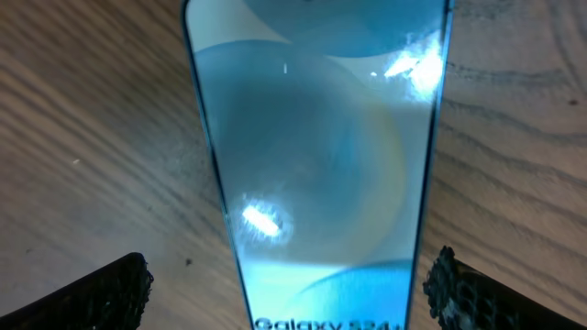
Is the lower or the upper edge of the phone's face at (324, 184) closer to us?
Upper.
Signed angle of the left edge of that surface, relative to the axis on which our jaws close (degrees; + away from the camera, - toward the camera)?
4
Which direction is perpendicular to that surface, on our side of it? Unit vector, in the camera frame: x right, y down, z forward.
x=-0.08, y=0.42, z=-0.90
